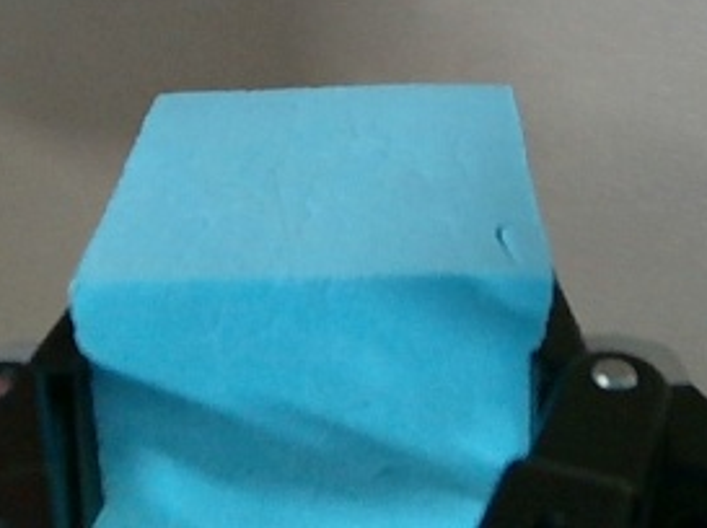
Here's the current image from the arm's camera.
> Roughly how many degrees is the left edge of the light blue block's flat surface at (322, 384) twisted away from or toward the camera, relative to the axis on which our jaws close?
1° away from the camera
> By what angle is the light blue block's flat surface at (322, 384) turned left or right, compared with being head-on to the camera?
5° left
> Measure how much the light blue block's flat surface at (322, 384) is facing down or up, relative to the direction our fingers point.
5° down
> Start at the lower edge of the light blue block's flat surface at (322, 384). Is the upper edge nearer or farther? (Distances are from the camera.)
Nearer
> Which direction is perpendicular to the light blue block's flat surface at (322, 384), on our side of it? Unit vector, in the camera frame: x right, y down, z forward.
x=-0.05, y=0.51, z=-0.86
